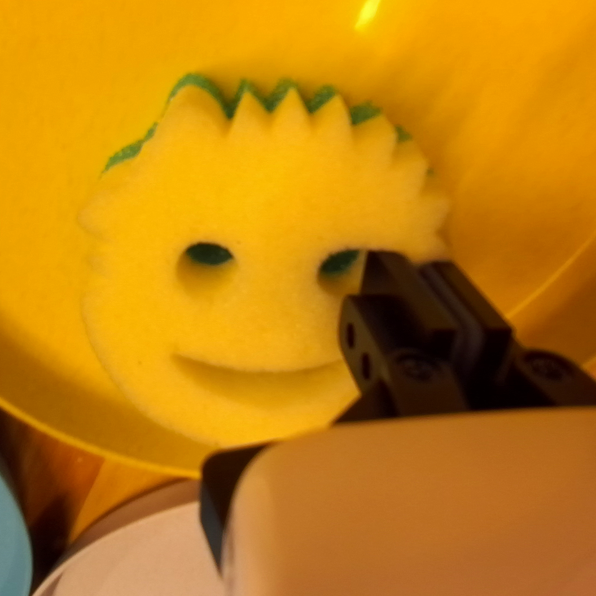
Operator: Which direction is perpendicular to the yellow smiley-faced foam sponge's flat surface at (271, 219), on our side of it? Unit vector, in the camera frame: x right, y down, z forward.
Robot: x=0.16, y=0.40, z=-0.90
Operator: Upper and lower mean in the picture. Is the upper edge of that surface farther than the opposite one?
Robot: Nope
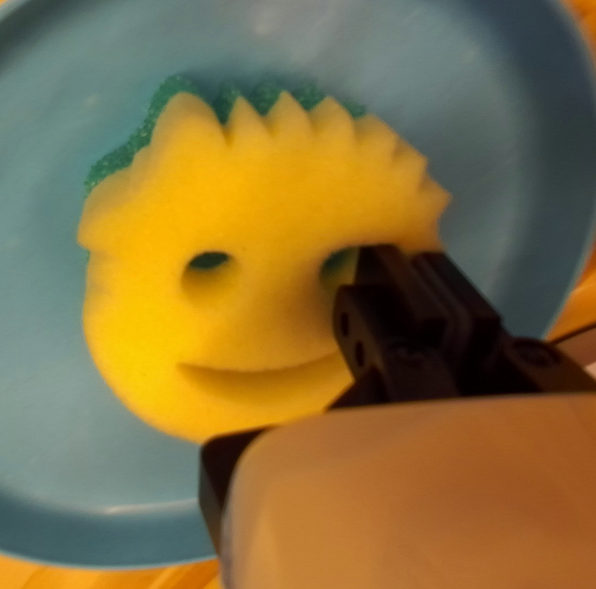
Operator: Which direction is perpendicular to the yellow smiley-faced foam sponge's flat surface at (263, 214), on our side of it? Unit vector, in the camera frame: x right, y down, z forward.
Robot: x=0.32, y=0.51, z=-0.80
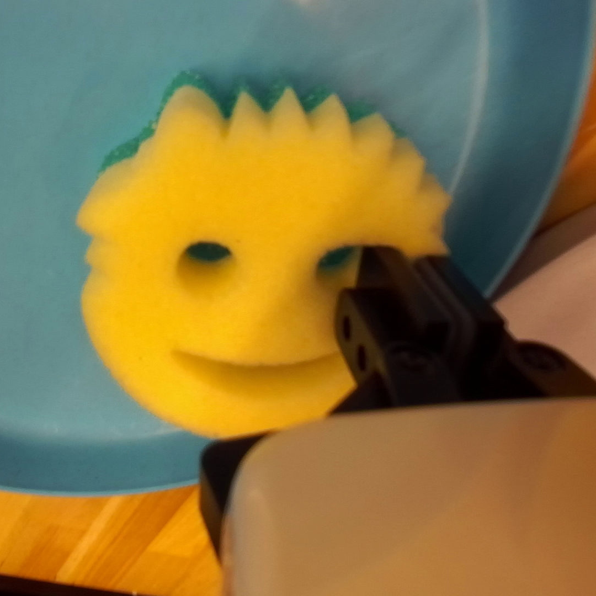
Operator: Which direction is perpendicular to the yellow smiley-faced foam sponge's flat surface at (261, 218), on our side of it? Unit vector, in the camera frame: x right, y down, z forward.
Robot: x=0.23, y=0.48, z=-0.85
